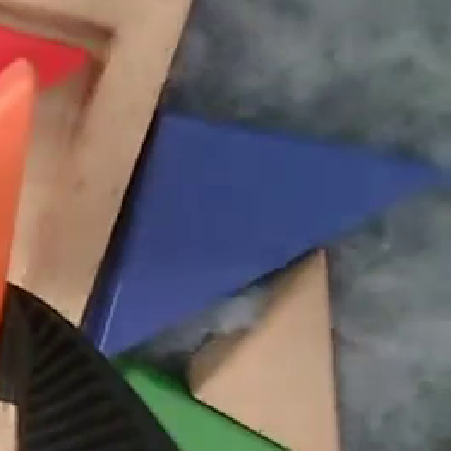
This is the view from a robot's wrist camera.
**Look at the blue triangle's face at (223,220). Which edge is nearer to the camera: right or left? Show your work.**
Normal (right, down, forward): (0.29, 0.31, -0.90)
Result: left

